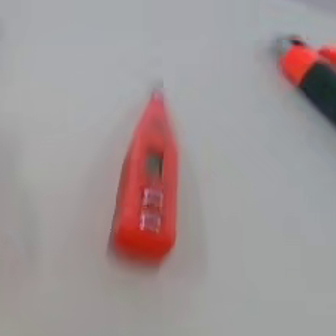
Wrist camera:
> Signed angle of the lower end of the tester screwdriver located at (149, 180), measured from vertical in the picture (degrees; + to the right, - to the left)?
-4
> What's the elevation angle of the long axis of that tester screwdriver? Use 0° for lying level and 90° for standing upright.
0°
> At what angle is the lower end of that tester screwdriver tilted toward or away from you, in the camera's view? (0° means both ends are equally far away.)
58° toward
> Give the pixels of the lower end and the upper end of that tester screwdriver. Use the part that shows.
(142, 263) and (155, 90)
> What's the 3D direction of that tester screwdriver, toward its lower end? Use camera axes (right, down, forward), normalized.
(0.01, 0.53, -0.85)
